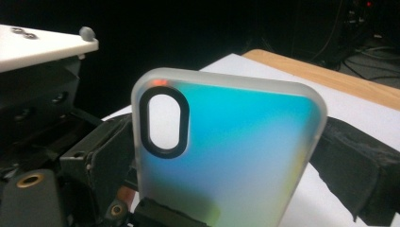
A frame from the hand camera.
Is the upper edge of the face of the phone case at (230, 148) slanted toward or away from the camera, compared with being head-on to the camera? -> toward the camera
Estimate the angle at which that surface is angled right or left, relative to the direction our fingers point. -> left by 5°
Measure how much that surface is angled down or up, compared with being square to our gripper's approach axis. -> down by 7°
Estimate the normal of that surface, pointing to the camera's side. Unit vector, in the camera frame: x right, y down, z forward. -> (-0.08, 0.42, -0.90)
